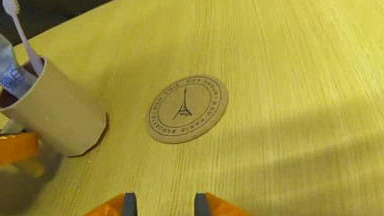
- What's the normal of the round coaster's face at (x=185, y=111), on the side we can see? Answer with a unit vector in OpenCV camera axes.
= [-0.43, -0.60, -0.67]
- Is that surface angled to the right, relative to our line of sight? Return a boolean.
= false
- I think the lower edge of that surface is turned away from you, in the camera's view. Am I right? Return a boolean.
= false
